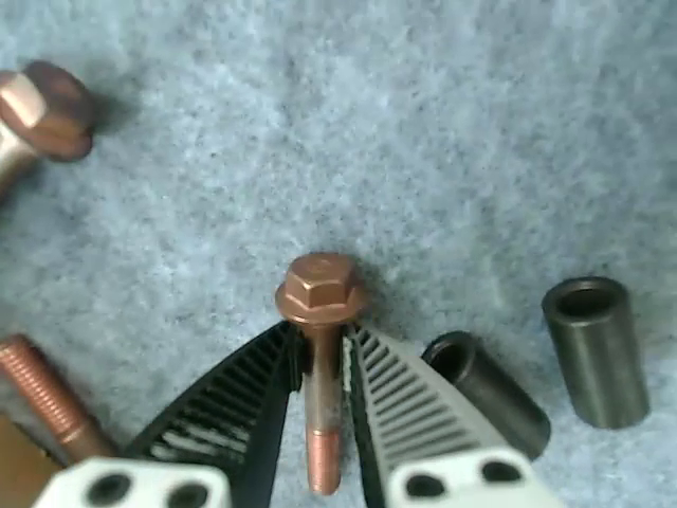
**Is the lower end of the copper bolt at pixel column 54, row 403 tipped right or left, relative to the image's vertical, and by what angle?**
38 degrees right

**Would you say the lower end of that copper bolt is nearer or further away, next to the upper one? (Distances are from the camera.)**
Further away

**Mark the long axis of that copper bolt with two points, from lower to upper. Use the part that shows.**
column 102, row 465 and column 5, row 339

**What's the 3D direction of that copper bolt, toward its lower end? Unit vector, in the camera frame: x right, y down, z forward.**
x=0.40, y=0.86, z=0.32

